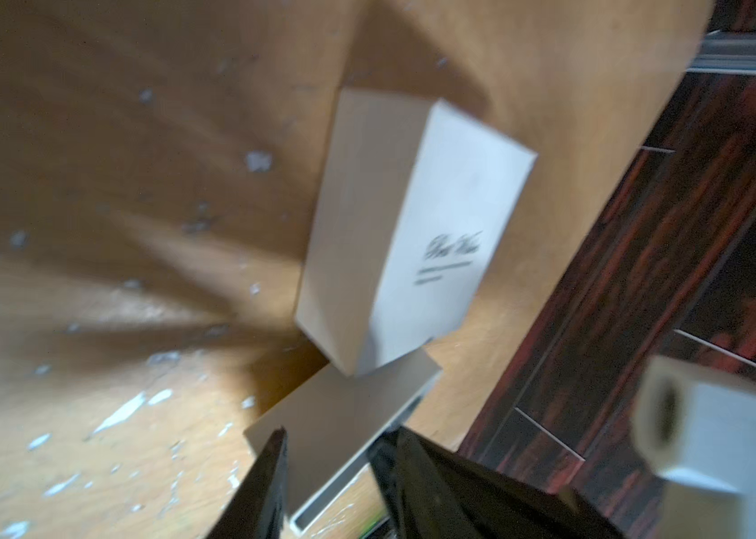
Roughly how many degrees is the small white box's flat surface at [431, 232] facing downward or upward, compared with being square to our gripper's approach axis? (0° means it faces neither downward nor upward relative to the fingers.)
Downward by 6°
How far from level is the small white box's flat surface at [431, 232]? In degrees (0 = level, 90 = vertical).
1°
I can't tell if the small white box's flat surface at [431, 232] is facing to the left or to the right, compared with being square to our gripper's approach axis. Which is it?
To the right
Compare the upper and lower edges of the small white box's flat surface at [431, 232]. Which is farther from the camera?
The lower edge
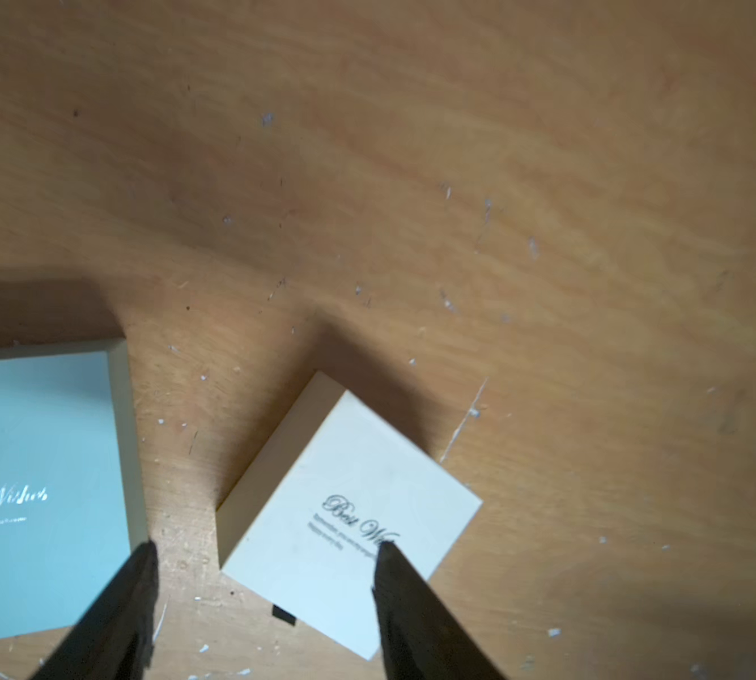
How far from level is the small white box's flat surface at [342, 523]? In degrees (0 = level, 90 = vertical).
1°
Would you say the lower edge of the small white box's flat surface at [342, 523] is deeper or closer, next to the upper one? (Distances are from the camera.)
Deeper
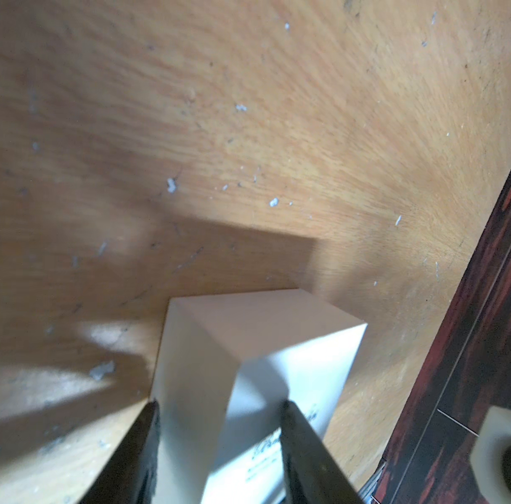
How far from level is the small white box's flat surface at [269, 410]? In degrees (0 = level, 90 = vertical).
2°
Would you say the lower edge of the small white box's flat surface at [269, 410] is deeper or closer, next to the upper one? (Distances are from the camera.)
Deeper
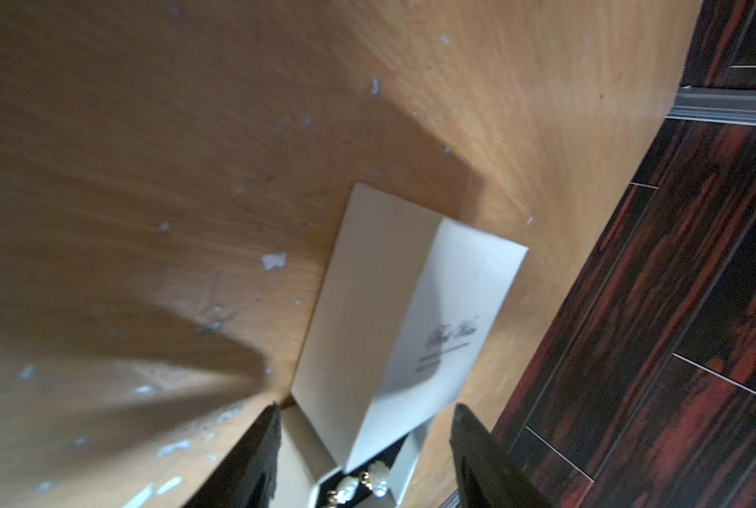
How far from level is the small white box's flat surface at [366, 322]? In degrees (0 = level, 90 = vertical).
88°
